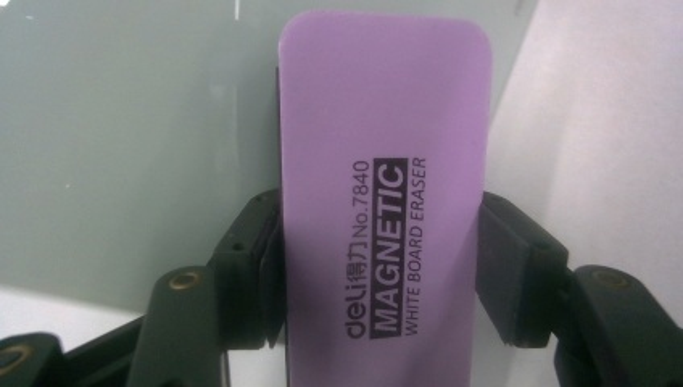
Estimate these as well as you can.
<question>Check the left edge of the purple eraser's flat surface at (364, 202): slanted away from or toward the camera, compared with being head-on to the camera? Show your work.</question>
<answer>Normal (right, down, forward): (0.12, 0.08, -0.99)
Result: toward</answer>
